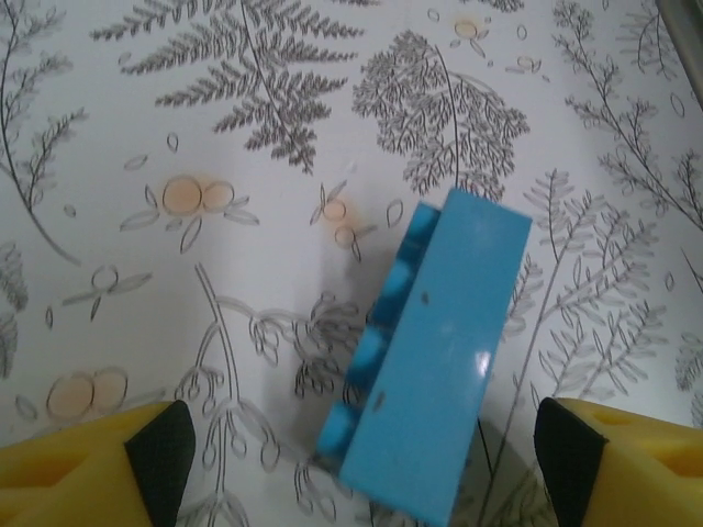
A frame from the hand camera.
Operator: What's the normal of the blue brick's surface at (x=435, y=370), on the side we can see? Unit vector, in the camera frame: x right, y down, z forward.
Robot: x=0.07, y=-0.41, z=-0.91
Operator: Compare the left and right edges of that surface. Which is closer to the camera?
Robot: The left edge.
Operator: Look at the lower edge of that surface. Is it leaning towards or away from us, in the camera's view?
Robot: Towards us.
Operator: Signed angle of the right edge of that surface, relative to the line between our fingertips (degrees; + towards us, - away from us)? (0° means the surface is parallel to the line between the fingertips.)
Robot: -6
